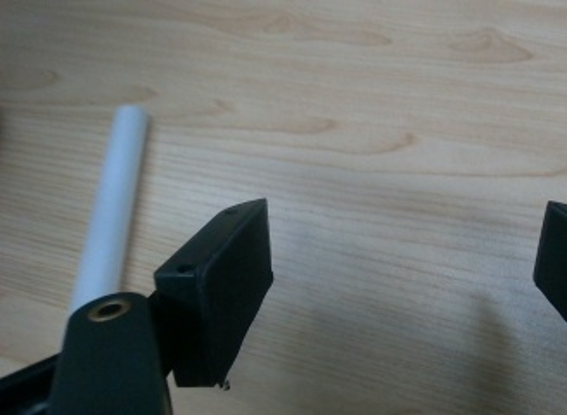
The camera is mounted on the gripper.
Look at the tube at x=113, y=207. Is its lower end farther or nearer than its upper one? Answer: nearer
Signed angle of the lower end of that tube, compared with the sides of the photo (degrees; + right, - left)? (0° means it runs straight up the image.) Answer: -11
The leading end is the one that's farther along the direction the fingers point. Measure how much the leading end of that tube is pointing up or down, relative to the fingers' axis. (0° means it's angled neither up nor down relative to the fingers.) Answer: 43 degrees up
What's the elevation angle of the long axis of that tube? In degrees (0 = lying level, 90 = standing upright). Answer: 1 degree
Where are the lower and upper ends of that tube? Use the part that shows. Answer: x=92, y=315 and x=134, y=105
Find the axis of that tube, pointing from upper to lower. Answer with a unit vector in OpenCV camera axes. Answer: (0.05, 0.86, -0.51)
